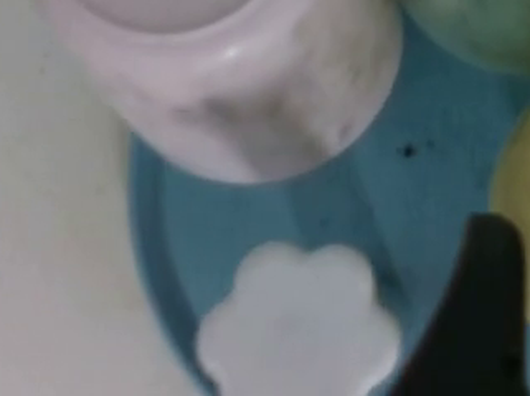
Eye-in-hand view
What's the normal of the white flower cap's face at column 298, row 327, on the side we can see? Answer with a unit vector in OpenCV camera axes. x=-0.07, y=-0.20, z=-0.98
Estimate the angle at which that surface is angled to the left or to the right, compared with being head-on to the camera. left by 2 deg
